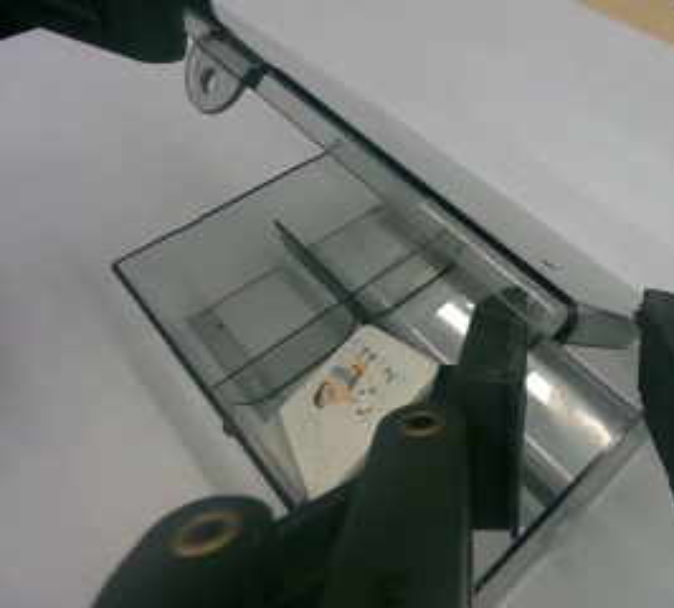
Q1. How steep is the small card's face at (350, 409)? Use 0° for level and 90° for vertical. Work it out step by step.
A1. Normal (right, down, forward): x=-0.62, y=-0.67, z=-0.41
Up: x=-0.26, y=-0.58, z=-0.77
Result: 29 deg

